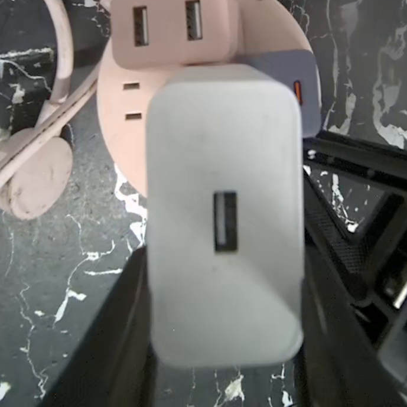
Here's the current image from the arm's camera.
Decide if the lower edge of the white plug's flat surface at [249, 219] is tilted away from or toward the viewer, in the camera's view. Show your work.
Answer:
Normal (right, down, forward): (-0.03, 0.34, -0.94)
Result: Away.
